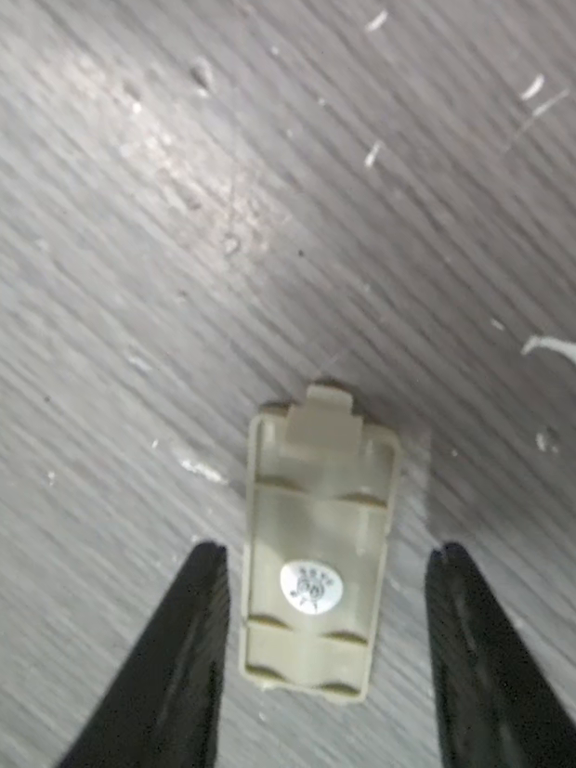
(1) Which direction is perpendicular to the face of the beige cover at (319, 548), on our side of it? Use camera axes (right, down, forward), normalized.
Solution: (-0.18, 0.50, -0.85)
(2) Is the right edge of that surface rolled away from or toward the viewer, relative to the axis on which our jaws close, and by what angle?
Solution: Toward the viewer by 7°
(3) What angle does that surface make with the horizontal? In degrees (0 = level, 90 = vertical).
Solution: 3°
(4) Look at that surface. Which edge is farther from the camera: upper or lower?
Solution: The lower edge
